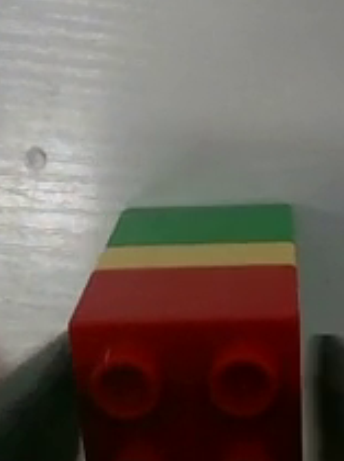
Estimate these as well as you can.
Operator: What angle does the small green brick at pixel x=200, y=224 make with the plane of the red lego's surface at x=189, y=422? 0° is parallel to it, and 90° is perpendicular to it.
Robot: 2°.
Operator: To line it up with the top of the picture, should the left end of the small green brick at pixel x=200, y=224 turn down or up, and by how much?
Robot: Turn it up by 3°.
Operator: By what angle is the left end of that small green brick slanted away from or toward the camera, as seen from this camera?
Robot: Away from the camera by 5°.
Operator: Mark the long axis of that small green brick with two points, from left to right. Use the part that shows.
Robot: x=107, y=229 and x=292, y=220
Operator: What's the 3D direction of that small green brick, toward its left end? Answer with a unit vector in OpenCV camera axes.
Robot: x=-0.99, y=0.05, z=0.12
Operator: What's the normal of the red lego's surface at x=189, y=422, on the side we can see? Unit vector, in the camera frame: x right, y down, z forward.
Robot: x=-0.12, y=0.31, z=-0.94
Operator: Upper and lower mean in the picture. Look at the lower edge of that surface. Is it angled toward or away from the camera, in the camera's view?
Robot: Away from the camera.
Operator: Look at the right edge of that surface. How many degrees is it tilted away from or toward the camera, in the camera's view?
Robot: Toward the camera by 7°.
